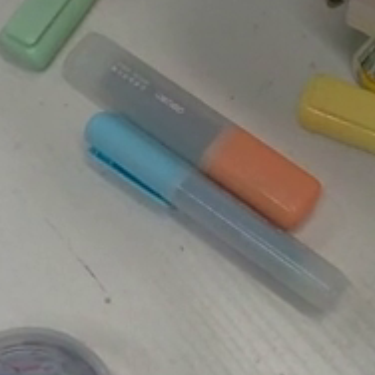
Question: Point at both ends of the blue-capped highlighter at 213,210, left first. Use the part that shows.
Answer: 87,125 and 339,295

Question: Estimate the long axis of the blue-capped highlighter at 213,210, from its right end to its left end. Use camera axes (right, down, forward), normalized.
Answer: x=-0.82, y=-0.55, z=0.13

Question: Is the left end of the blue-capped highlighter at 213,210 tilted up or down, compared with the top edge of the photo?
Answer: Up.

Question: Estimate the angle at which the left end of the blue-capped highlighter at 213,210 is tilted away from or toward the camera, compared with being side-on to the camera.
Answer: Away by 5 deg.

